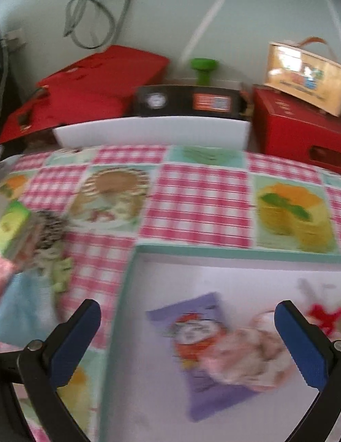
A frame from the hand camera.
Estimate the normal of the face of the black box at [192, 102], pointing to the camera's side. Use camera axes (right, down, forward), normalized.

[-0.09, 0.52, -0.85]

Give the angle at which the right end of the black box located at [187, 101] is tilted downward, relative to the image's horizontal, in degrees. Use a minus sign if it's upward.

2

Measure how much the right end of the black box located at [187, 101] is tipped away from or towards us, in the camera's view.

Towards by 1°

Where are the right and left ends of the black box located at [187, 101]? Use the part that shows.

[248, 106] and [127, 103]

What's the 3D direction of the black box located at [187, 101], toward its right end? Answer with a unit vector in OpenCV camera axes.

[1.00, 0.04, -0.09]

